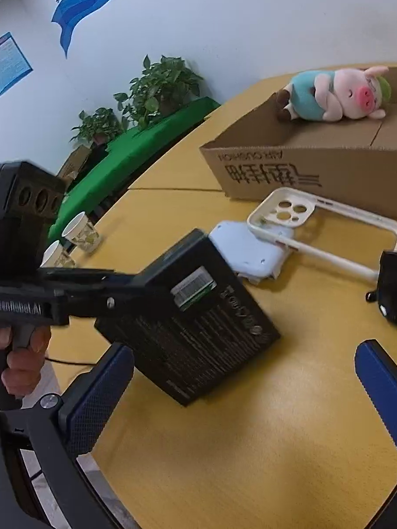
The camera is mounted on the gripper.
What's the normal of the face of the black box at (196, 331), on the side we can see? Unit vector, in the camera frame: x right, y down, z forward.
[0.21, 0.30, -0.93]

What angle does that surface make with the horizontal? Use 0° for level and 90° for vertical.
74°

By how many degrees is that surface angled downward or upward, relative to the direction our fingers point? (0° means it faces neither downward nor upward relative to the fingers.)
4° downward

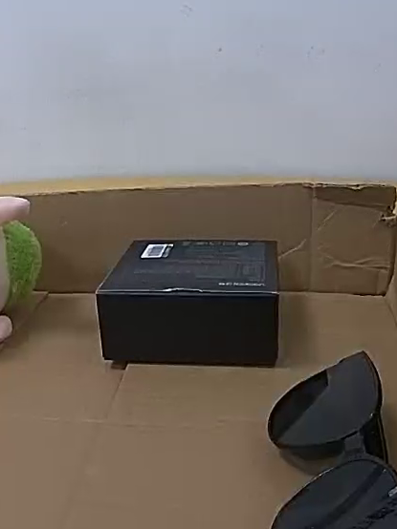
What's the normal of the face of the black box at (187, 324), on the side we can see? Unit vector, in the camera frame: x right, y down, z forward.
[-0.11, 0.31, -0.94]

